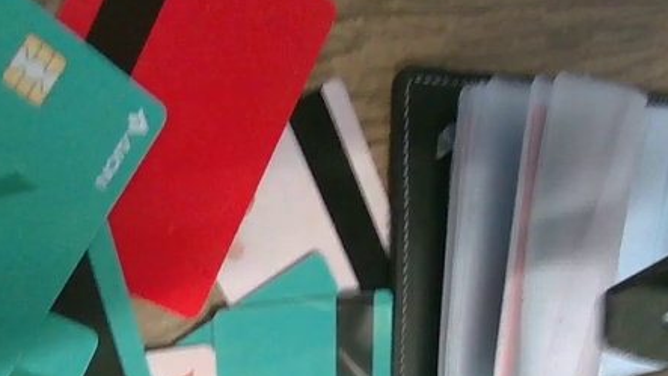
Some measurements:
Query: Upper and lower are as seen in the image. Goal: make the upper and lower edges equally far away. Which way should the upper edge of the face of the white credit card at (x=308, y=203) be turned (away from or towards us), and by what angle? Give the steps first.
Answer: Normal (right, down, forward): (0.53, -0.03, -0.85)
Result: turn it 1° towards us
